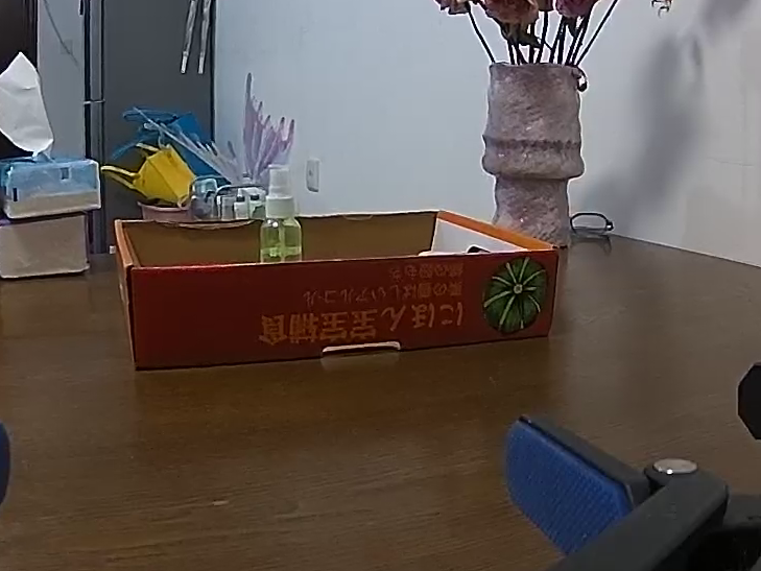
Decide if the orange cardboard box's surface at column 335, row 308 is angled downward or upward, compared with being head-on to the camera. Downward.
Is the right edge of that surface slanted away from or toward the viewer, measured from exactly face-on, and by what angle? Away from the viewer by 18 degrees.
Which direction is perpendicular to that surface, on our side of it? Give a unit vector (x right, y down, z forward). (0.35, 0.25, -0.90)
